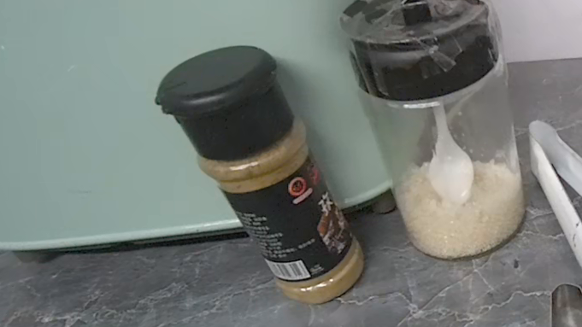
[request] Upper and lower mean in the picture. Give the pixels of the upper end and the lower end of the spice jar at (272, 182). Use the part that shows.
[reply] (203, 53) and (334, 298)
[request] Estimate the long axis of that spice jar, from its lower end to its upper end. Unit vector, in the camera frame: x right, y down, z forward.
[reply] (-0.36, -0.79, -0.49)
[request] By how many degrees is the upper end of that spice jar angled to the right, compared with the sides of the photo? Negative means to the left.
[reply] -28
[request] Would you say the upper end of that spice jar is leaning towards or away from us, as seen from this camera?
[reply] Towards us.
